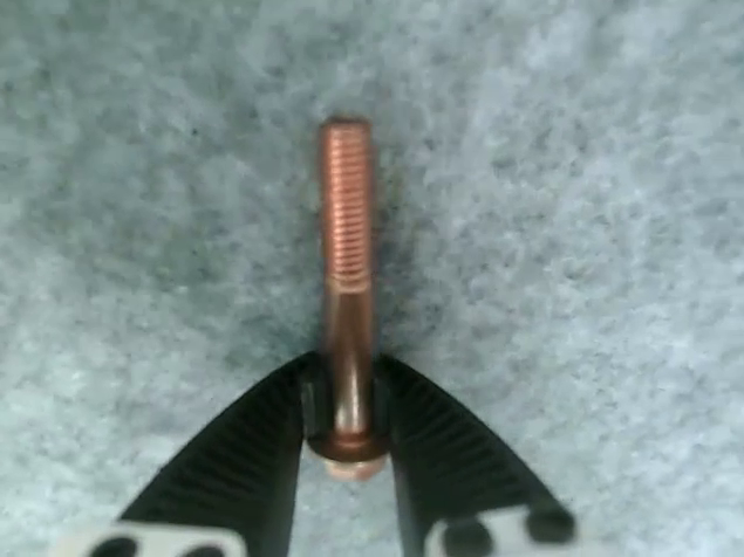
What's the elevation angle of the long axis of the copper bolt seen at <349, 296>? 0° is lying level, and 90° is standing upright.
9°
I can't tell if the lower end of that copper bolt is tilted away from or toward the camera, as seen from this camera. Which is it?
away from the camera
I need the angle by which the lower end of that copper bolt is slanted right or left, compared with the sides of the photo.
2° right
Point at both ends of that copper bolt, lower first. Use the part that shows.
<356, 478> and <343, 119>
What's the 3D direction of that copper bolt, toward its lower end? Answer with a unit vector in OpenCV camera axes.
(0.02, 0.94, 0.34)
